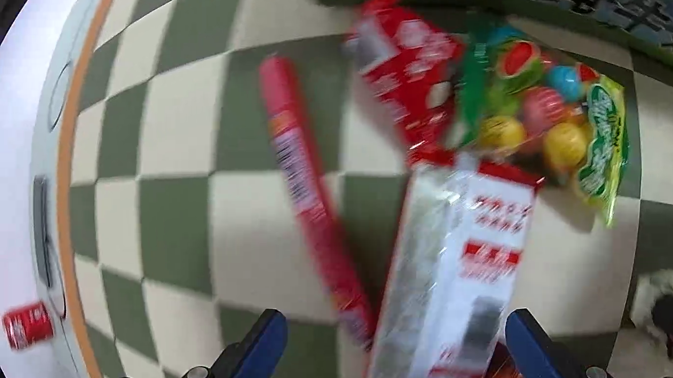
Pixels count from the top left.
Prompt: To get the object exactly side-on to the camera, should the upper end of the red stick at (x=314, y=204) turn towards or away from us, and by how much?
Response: turn it 7 deg towards us

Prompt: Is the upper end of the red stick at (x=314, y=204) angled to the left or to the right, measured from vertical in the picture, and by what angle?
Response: 18 deg left

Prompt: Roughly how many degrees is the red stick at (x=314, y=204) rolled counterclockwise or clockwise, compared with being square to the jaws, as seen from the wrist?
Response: 19 deg CCW

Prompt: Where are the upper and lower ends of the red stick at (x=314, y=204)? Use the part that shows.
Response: (x=272, y=55) and (x=368, y=349)

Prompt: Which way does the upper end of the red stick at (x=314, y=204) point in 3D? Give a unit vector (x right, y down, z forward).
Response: x=-0.32, y=-0.94, z=0.11

